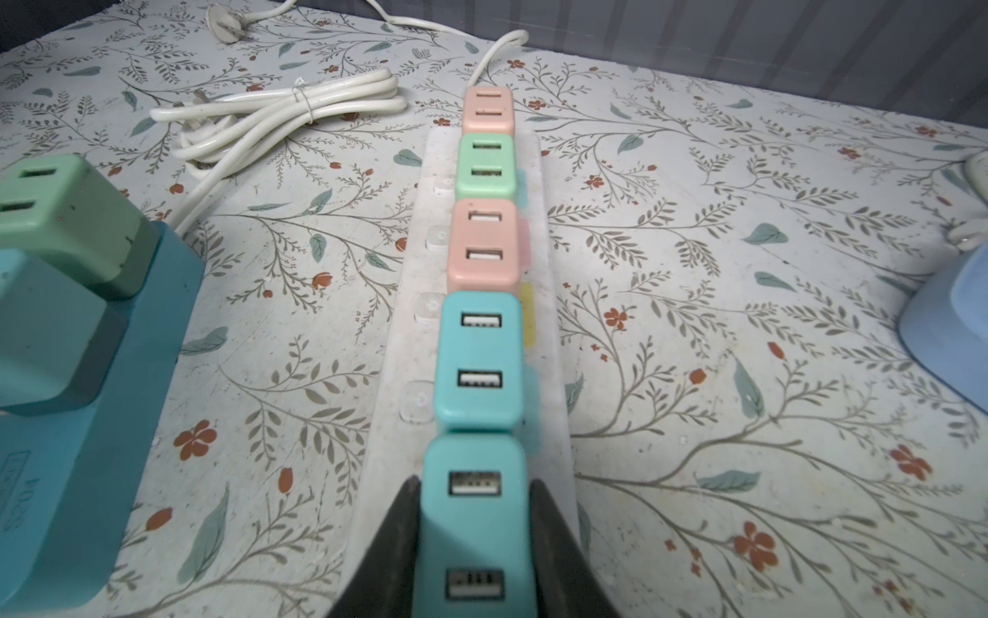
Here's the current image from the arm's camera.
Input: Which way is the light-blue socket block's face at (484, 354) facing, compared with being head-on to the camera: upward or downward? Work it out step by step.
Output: Normal (right, down, forward): [0.05, -0.54, -0.84]
Result: up
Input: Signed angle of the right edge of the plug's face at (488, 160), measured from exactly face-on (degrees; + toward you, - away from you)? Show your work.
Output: Normal (right, down, forward): [0.03, -0.55, -0.84]
Result: -2
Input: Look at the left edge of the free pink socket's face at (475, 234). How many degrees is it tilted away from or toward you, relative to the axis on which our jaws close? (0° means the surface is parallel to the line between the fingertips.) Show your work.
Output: Normal (right, down, forward): [0.04, -0.54, -0.84]
Line between the fingertips: [1.00, 0.00, 0.06]
Result: 1° away
